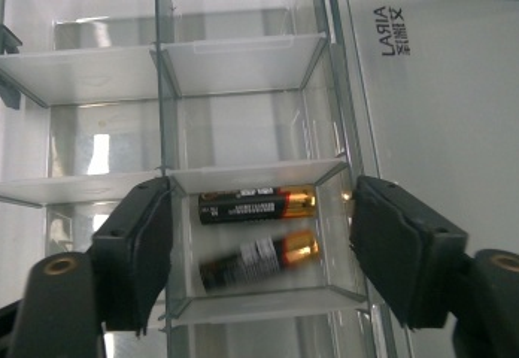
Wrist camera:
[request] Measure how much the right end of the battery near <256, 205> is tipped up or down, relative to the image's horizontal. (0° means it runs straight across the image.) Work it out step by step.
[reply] Ends: right <315, 200>; left <199, 210>
Result: Up by 5°
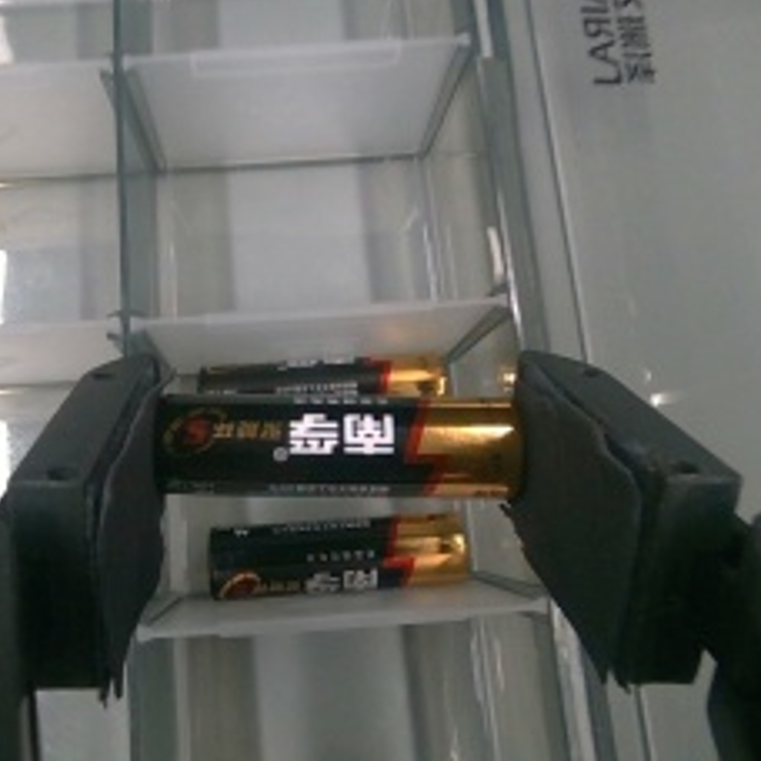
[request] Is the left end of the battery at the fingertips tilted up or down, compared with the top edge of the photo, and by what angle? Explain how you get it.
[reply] Ends: left <157, 442>; right <519, 450>
Result: Up by 1°
